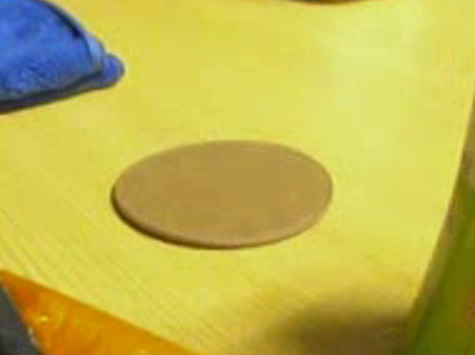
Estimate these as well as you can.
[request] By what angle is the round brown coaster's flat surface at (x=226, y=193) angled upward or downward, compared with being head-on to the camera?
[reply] Upward by 60°.
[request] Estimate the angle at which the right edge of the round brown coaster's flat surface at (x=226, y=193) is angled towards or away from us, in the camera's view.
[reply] Away from us by 5°.
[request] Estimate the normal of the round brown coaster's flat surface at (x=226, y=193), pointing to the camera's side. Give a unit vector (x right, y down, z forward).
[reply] (0.04, -0.87, -0.48)
